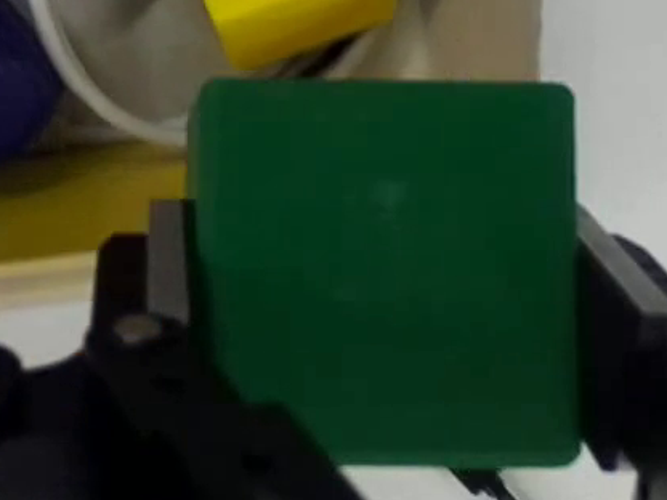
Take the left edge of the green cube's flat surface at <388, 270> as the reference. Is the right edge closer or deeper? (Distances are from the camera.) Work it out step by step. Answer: Normal (right, down, forward): [0.14, -0.03, -0.99]
Result: Deeper
